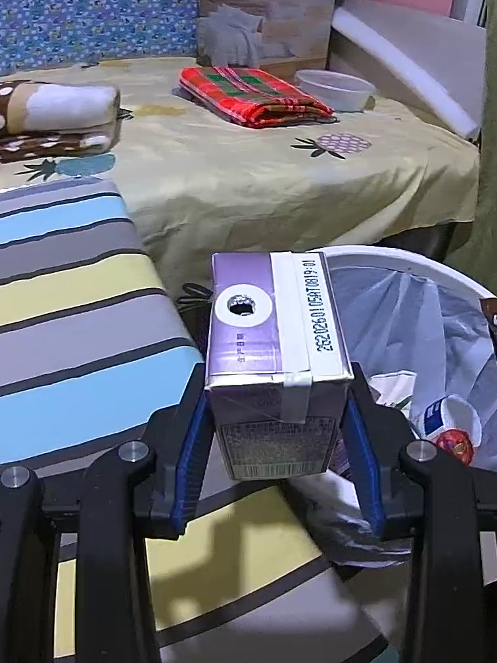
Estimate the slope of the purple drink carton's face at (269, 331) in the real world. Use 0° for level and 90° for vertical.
9°
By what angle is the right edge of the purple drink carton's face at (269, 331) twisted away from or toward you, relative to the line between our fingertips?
away by 2°
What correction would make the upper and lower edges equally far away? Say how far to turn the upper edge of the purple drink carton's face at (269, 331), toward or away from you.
turn it toward me by 38°
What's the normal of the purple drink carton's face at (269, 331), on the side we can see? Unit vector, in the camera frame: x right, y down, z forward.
(-0.01, -0.62, -0.79)
